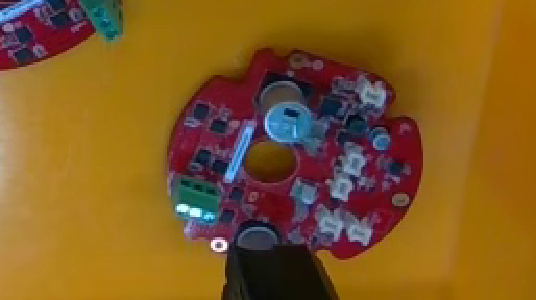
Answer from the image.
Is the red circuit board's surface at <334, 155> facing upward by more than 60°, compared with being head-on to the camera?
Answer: nope
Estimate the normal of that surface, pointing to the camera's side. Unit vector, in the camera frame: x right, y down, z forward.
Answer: (0.07, 0.57, -0.82)
